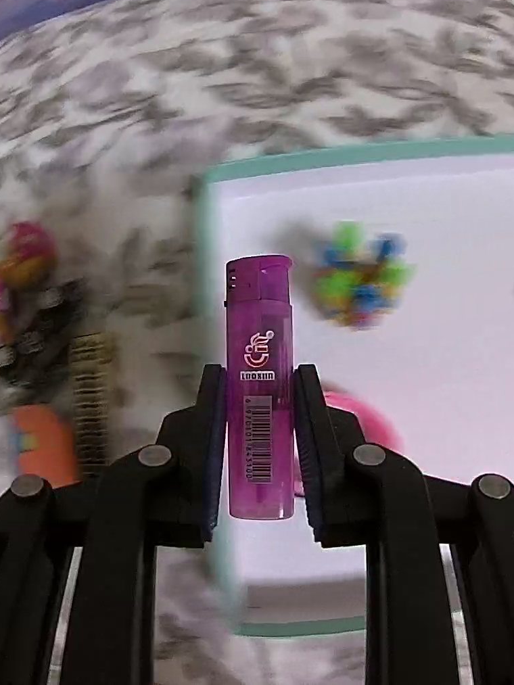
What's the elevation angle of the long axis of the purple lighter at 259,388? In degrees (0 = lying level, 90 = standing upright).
7 degrees.

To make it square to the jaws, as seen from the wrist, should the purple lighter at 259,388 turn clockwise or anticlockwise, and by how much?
Turn it 2 degrees clockwise.

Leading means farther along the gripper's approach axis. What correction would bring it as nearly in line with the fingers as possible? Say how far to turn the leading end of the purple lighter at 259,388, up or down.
Turn it 60 degrees down.

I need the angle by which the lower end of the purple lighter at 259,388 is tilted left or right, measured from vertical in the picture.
2 degrees right.

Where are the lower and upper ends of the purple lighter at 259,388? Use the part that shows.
264,519 and 254,256

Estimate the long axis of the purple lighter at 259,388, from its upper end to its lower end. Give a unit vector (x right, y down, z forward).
[0.04, 0.99, -0.10]

